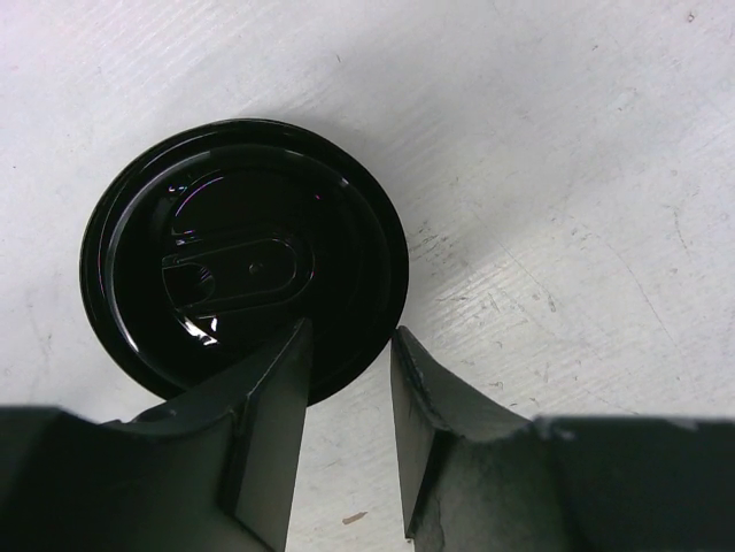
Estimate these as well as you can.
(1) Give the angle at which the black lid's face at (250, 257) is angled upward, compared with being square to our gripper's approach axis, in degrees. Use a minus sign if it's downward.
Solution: 41
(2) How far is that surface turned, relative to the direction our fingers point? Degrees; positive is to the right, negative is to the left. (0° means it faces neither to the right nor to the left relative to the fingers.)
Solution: 3
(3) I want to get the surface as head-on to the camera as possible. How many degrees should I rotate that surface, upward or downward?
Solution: Turn it 7 deg up
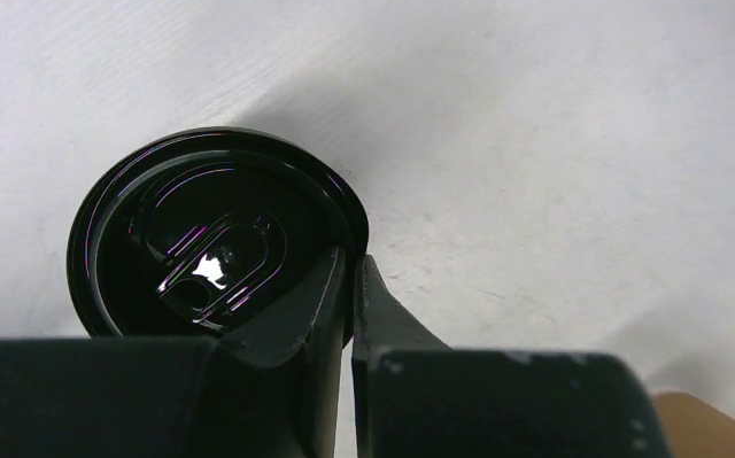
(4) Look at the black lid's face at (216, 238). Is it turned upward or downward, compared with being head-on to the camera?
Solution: Down
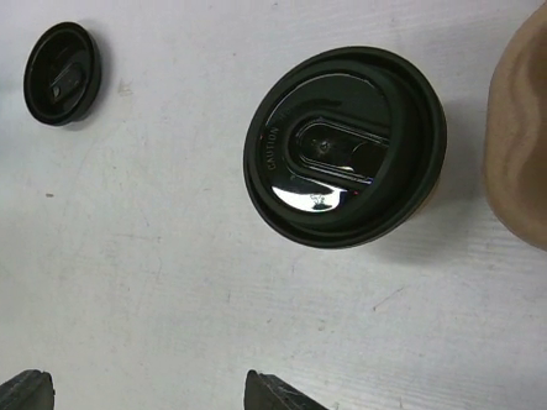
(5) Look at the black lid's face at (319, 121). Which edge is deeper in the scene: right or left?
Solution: Left
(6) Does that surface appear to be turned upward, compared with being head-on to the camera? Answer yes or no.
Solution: Yes
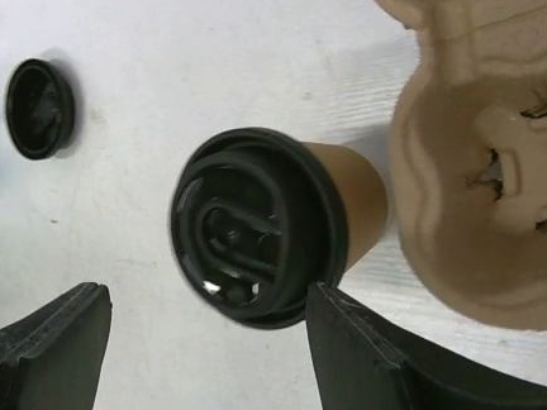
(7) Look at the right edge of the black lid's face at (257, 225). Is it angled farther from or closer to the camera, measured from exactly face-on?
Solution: Closer
